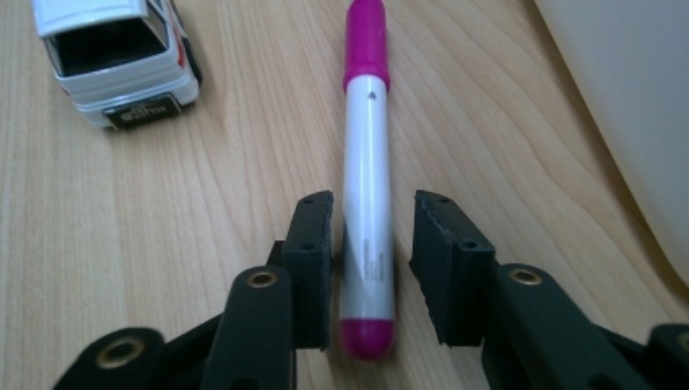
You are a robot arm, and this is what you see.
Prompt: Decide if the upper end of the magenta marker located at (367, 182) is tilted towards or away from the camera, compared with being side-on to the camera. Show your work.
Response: Ends: upper (366, 0); lower (368, 358)
Axis, lower to upper (right, down, forward): x=0.02, y=-0.92, z=0.39
Result: Away

